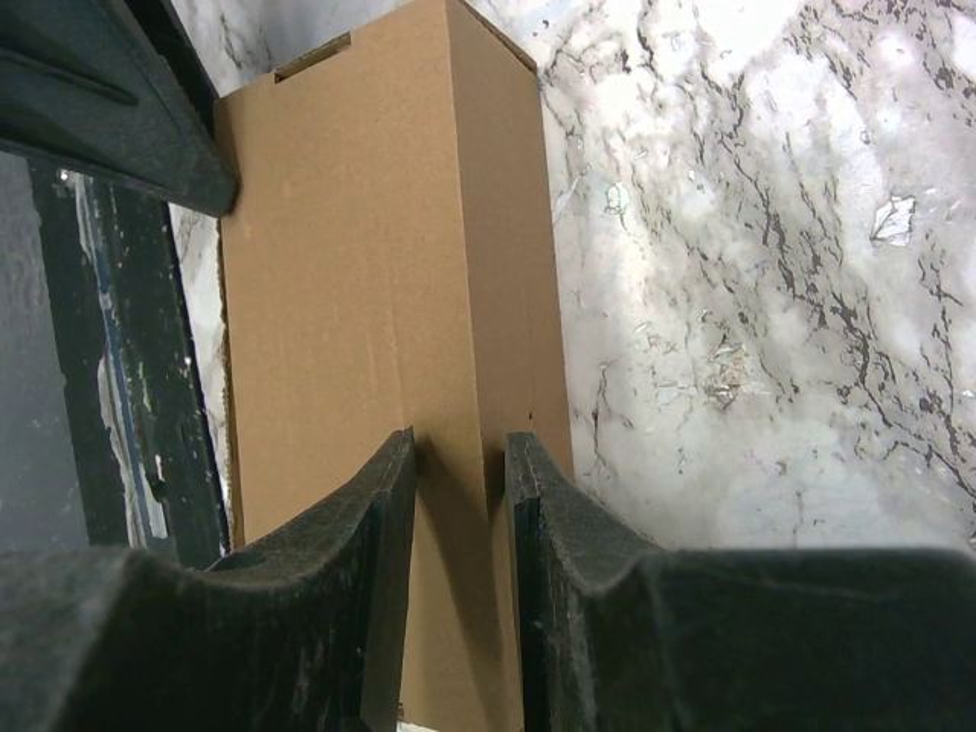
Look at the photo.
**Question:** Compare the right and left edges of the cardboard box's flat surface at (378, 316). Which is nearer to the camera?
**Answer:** The right edge

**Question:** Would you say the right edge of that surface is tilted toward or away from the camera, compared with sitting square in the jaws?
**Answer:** Toward the camera

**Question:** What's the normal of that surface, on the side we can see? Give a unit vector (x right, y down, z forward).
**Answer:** x=-0.52, y=0.03, z=-0.85

